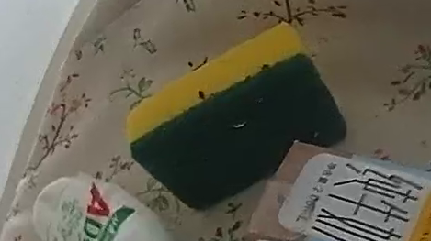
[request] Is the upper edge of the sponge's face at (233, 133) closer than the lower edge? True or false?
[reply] true
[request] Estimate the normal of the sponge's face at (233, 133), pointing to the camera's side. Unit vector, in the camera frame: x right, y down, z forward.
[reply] x=0.13, y=0.65, z=-0.75
